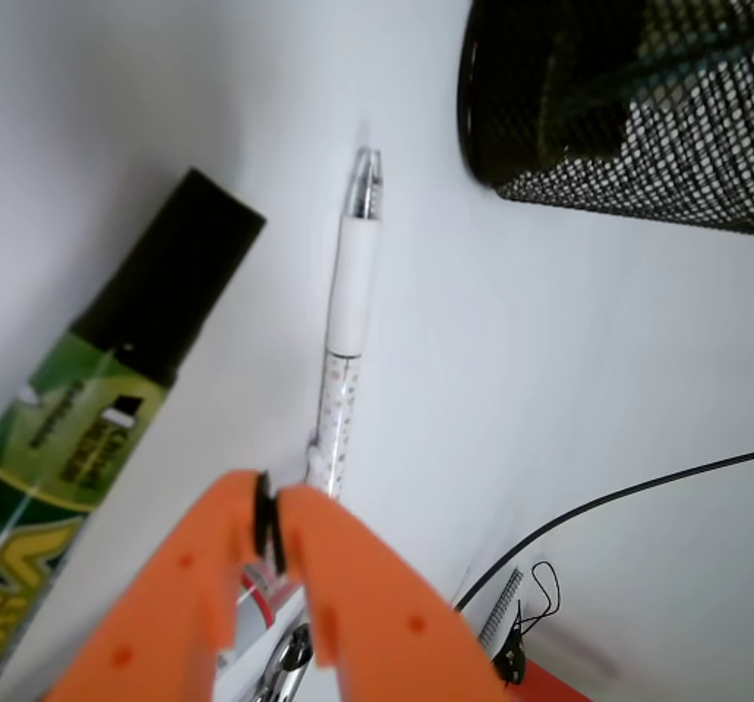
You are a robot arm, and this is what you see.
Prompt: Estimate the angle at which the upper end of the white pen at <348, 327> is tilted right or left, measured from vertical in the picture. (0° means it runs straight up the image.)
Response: 8° right

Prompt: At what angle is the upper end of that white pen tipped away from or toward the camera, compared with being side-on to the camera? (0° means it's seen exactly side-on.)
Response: 22° toward

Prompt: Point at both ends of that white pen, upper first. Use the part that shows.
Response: <372, 149> and <324, 496>

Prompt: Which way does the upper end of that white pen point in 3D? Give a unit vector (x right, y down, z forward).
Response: (0.15, -0.92, -0.36)

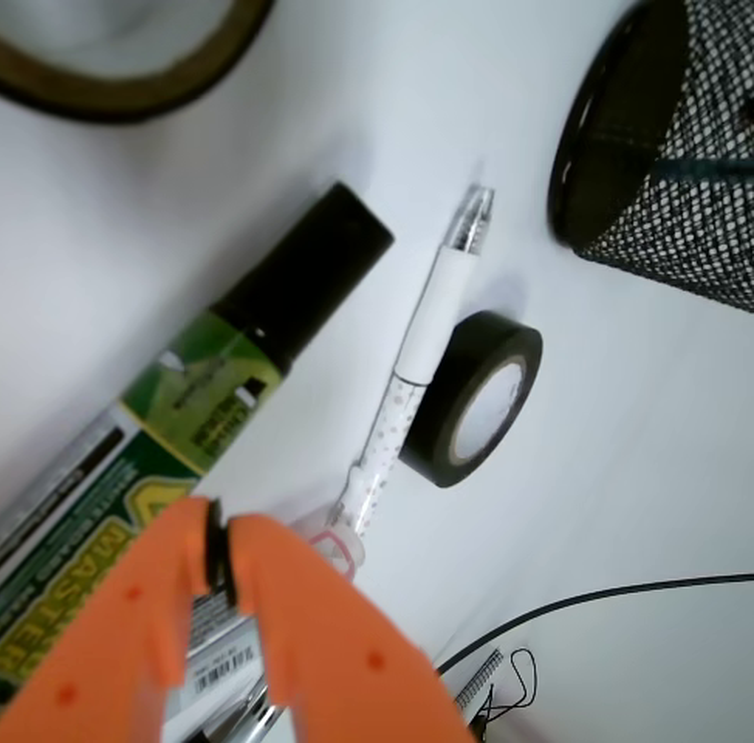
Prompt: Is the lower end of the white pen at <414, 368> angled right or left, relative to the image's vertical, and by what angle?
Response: 22° left

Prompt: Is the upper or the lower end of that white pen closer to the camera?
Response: upper

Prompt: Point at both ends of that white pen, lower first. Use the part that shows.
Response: <347, 533> and <487, 188>

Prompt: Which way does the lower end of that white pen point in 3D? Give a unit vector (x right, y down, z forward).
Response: (-0.33, 0.89, 0.33)

